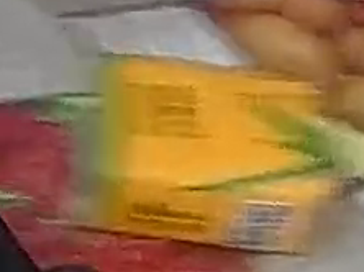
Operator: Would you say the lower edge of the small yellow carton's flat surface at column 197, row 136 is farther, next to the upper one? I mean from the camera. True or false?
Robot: False
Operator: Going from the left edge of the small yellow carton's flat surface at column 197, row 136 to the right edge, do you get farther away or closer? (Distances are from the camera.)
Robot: Farther away
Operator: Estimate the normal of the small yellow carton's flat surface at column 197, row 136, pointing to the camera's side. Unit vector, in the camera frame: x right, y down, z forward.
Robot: (0.24, -0.72, -0.65)
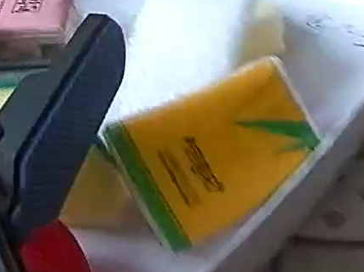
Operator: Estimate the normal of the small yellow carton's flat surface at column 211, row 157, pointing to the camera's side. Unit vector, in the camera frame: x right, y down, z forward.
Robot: (0.21, -0.10, -0.97)
